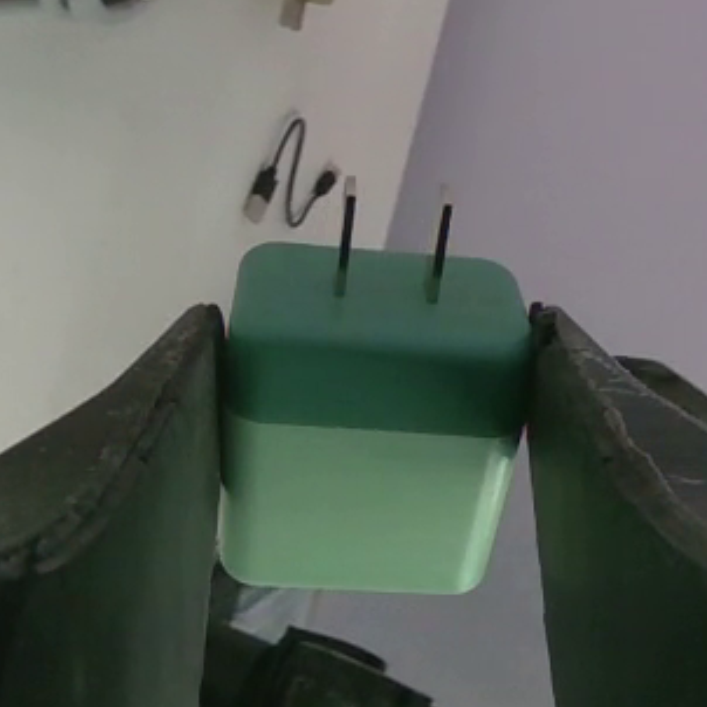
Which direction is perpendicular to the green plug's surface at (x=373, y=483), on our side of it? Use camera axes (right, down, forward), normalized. [0.03, 0.60, -0.80]
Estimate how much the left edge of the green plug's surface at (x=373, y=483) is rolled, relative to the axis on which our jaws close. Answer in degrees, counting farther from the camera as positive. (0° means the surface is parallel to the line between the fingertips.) -3
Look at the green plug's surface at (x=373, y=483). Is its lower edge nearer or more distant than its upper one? More distant
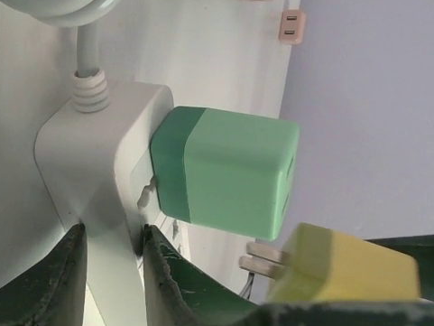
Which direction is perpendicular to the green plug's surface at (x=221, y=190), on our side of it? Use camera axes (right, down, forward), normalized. [-0.25, 0.61, -0.75]
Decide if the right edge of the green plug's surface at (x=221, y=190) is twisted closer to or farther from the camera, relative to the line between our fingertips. Closer to the camera
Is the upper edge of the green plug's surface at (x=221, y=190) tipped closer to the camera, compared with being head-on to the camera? Yes
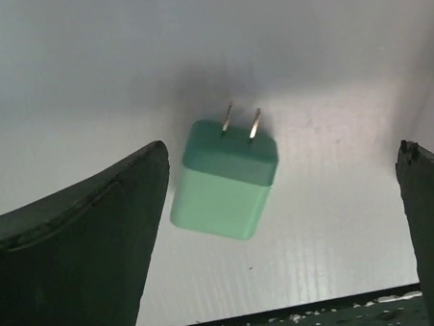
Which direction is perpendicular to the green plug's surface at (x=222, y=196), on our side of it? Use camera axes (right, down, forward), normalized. [-0.09, 0.46, -0.88]
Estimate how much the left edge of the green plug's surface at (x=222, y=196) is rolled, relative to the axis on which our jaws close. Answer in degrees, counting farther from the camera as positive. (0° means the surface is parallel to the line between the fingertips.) -4
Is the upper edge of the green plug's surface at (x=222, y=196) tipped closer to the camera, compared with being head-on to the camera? Yes
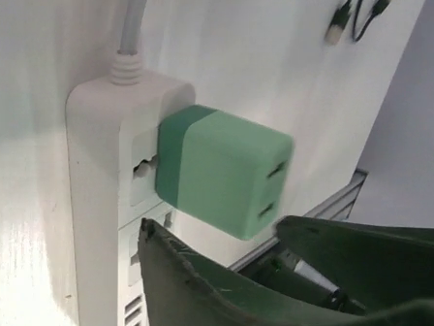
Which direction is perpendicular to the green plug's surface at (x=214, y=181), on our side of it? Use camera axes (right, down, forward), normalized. [-0.49, 0.33, -0.81]
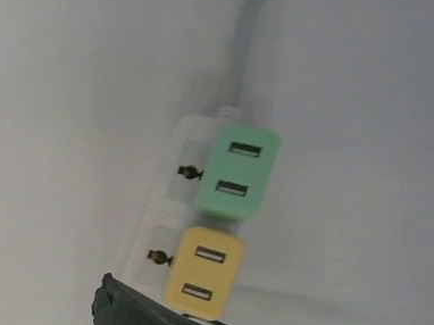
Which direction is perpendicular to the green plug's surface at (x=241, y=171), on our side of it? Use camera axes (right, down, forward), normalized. [0.09, -0.18, -0.98]
